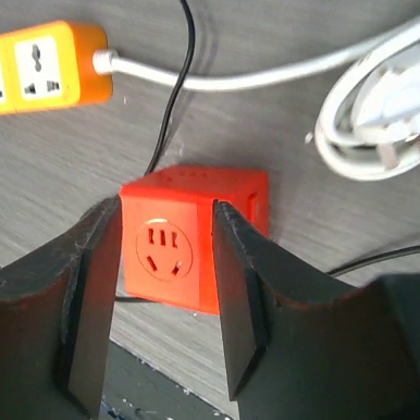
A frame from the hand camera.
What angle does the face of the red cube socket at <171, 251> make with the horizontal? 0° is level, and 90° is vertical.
2 degrees

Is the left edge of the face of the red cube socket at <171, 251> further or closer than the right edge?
further

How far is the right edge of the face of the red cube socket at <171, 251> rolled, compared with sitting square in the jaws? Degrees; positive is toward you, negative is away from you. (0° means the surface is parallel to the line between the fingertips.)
28

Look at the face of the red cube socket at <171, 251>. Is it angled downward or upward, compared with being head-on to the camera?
downward

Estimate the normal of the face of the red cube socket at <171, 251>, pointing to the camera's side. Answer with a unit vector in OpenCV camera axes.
x=-0.39, y=0.27, z=-0.88

